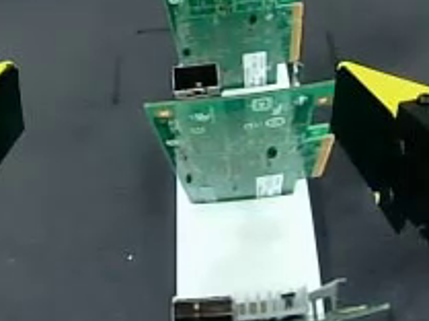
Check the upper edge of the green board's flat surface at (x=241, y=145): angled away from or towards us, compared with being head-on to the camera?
towards

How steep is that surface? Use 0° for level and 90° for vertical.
89 deg

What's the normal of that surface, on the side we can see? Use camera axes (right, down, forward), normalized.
[0.05, 0.92, -0.38]

